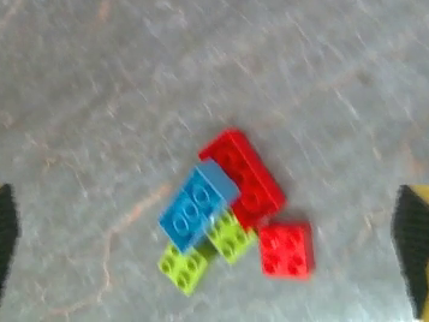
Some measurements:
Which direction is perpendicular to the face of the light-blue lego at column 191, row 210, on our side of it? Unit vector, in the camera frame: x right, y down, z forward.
x=-0.57, y=0.26, z=-0.78
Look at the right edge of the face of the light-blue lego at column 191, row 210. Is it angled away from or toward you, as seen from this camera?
toward me
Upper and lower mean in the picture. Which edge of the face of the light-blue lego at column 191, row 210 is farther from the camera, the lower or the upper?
the lower edge
